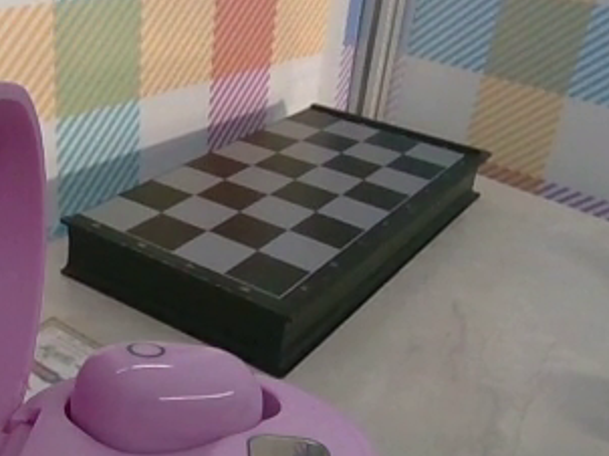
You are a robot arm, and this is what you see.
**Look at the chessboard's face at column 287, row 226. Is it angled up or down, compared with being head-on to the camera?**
Up.

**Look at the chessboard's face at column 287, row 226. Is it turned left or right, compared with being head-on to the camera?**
Right.

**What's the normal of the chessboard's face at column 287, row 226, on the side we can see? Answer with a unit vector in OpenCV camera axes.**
x=0.14, y=-0.89, z=-0.44

